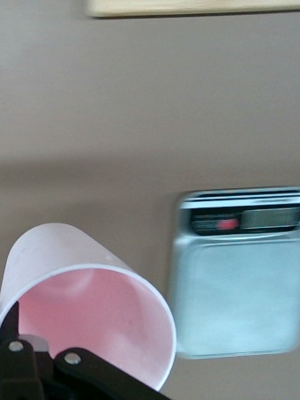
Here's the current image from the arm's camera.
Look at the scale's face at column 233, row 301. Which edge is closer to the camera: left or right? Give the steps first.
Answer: Normal (right, down, forward): [0.38, 0.27, -0.88]
Result: Left.
